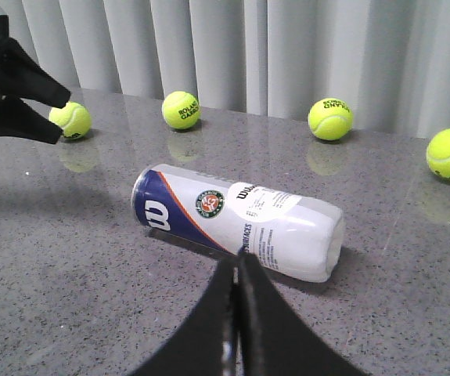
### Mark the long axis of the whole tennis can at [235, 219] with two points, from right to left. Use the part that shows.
[340, 250] and [133, 189]

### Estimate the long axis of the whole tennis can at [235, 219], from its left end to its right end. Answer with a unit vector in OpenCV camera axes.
x=0.87, y=0.22, z=-0.44

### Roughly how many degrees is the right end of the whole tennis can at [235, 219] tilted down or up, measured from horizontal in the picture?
16° down

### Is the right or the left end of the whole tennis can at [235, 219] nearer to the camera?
the right end

